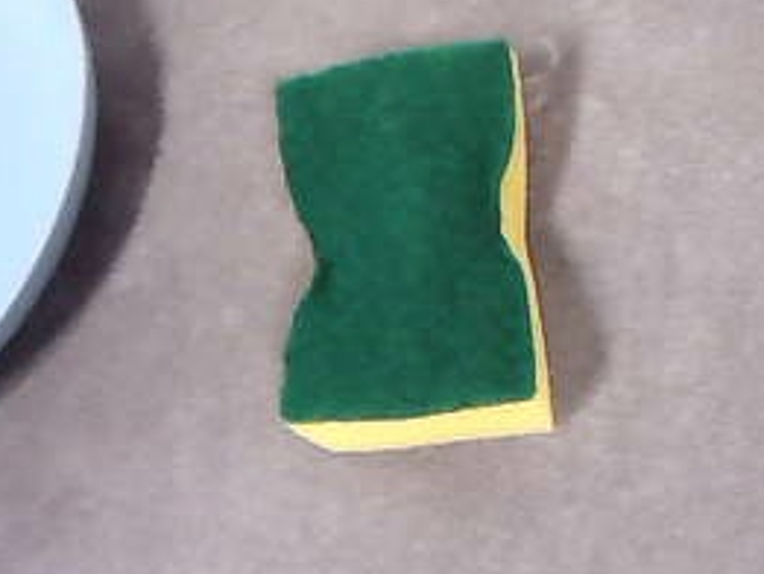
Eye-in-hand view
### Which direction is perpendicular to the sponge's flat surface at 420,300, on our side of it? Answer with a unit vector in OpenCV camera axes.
x=-0.30, y=-0.30, z=-0.90

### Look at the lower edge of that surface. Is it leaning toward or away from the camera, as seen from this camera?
toward

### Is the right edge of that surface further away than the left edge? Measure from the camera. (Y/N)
N

